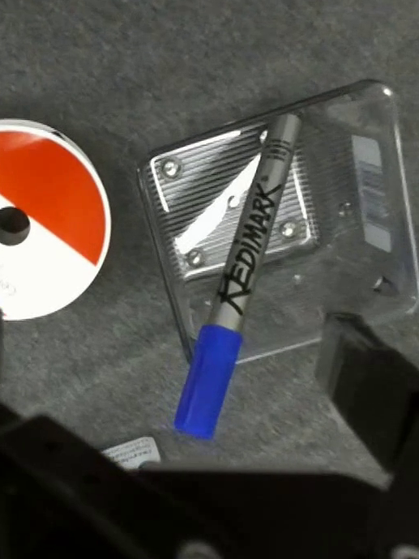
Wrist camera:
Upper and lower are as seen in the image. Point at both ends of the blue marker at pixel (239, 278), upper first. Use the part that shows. (292, 114) and (188, 434)
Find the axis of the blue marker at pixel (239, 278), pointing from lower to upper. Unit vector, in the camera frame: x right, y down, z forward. [0.29, -0.88, 0.38]
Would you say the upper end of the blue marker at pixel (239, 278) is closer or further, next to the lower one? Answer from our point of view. Further.
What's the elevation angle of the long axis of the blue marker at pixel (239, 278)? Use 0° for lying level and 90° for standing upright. 35°.
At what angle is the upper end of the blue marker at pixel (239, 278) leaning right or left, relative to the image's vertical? Right by 18°.
